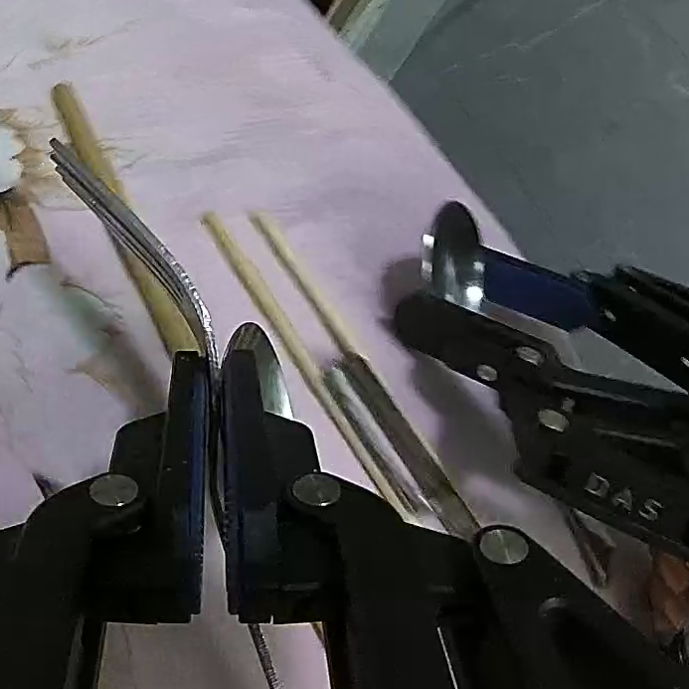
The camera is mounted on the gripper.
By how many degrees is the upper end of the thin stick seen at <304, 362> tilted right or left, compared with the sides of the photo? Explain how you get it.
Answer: Ends: upper <207, 212>; lower <399, 511>
Result: 33 deg left.
